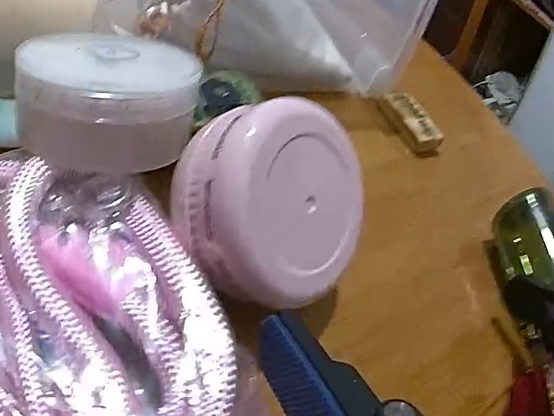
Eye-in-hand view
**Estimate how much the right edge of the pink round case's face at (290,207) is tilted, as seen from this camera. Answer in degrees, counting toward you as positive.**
-44

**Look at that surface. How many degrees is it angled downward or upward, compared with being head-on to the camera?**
1° down.

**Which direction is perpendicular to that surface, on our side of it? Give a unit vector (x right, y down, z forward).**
x=0.68, y=0.02, z=-0.73

